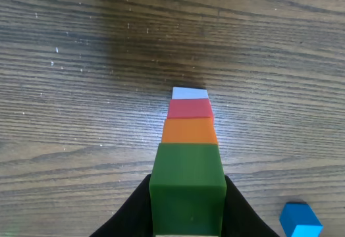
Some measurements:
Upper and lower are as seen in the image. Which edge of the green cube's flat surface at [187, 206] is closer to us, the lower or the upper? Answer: upper
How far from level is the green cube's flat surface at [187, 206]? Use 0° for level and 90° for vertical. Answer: 15 deg
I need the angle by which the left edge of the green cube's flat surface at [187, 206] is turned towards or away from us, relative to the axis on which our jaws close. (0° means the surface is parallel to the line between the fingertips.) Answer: 1 deg away
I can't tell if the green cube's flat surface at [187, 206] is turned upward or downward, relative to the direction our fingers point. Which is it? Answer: up
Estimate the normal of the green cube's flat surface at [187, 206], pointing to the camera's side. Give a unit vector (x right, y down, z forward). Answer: x=-0.10, y=0.19, z=-0.98
